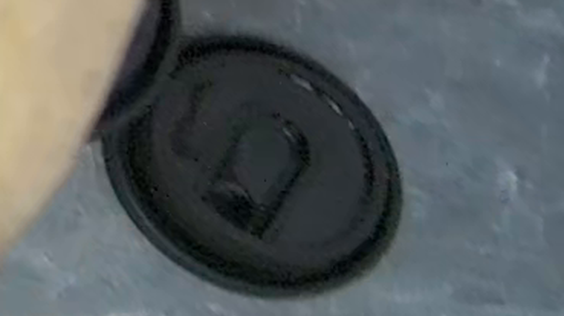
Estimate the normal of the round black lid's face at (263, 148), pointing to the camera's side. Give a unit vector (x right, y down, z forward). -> x=0.40, y=-0.21, z=-0.89
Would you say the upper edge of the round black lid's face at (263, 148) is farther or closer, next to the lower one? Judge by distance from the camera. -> Farther
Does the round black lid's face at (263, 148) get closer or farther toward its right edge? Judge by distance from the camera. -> Farther
